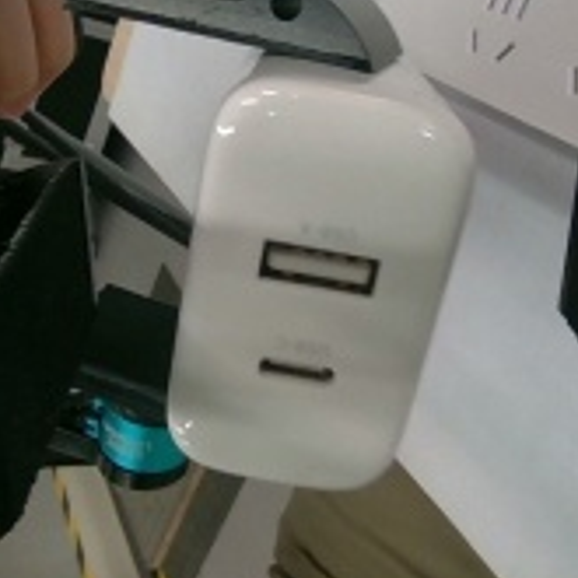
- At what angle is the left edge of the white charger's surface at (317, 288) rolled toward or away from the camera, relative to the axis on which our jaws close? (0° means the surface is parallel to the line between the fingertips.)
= 8° away
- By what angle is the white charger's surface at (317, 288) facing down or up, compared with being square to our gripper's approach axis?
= 0°
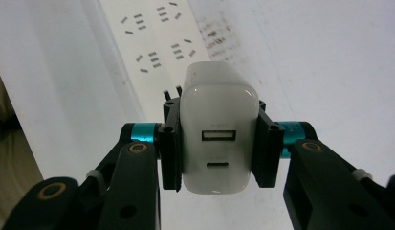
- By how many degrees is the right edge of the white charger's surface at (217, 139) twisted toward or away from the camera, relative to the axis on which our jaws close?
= 1° away
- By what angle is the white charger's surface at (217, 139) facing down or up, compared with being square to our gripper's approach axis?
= 1° down
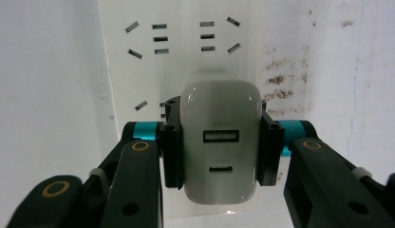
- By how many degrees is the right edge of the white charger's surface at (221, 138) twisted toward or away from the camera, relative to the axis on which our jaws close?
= 1° away
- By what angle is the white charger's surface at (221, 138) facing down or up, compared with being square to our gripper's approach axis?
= 6° up
